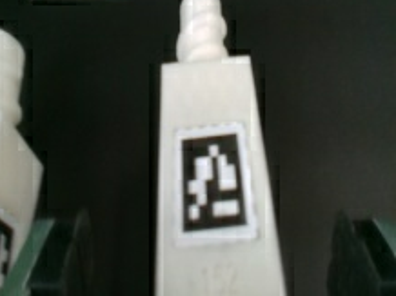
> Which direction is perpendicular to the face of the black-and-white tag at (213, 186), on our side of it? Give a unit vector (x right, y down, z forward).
x=-0.02, y=-0.61, z=-0.79
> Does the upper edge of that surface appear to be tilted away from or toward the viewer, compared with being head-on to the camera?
away
